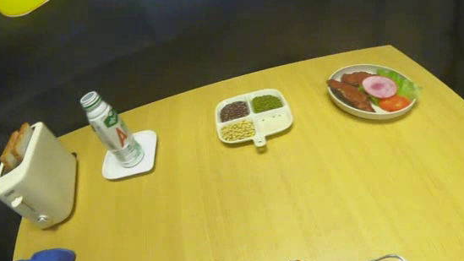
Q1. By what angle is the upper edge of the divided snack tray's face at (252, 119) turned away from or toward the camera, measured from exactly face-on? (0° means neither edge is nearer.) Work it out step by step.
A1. Normal (right, down, forward): x=-0.23, y=-0.75, z=-0.62
Result: Away by 52 degrees.

